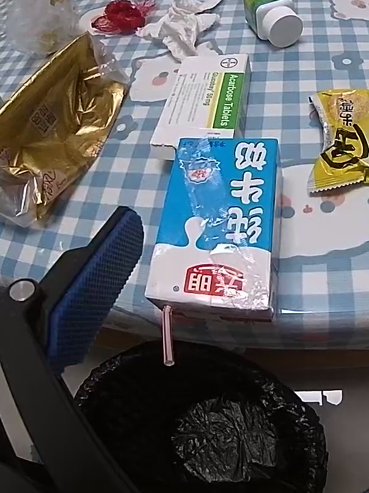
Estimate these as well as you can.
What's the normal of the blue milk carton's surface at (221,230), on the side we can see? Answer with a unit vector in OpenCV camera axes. x=-0.28, y=-0.40, z=-0.87
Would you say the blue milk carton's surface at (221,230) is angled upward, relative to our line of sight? Yes
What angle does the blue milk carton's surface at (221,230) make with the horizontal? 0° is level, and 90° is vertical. 2 degrees
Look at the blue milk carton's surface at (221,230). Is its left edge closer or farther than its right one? Farther
